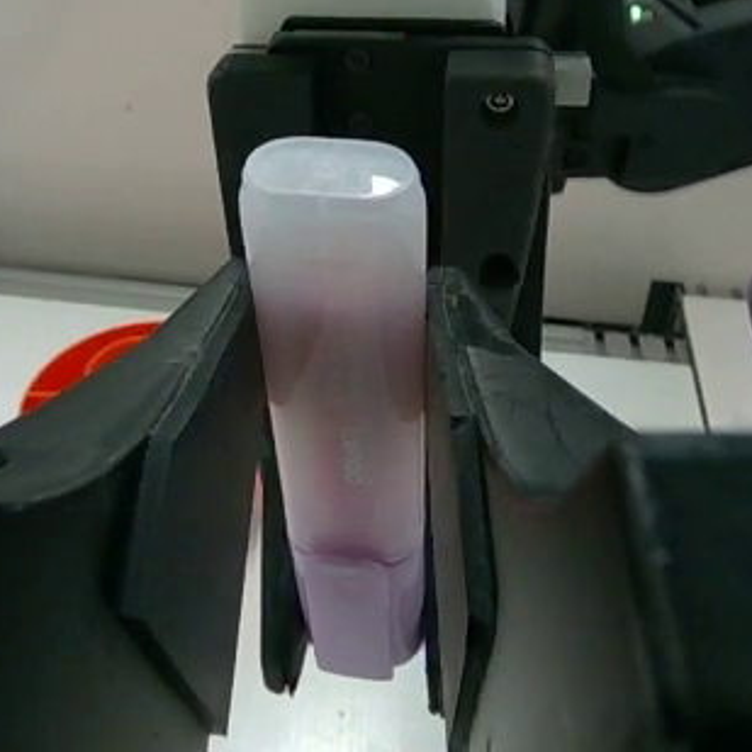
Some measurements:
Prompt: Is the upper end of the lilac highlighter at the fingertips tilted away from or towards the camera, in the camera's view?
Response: towards

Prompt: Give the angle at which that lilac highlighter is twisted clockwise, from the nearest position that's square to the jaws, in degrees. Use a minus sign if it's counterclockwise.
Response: -2

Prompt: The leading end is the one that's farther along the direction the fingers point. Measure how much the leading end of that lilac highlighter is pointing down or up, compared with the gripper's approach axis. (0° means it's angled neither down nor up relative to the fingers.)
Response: 67 degrees up

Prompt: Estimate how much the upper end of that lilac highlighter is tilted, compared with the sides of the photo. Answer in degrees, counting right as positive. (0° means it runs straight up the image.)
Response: -4

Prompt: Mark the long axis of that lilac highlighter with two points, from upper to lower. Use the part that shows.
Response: (x=328, y=136) and (x=367, y=679)

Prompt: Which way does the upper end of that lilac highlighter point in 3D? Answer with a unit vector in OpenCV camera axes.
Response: (-0.04, -0.78, -0.63)

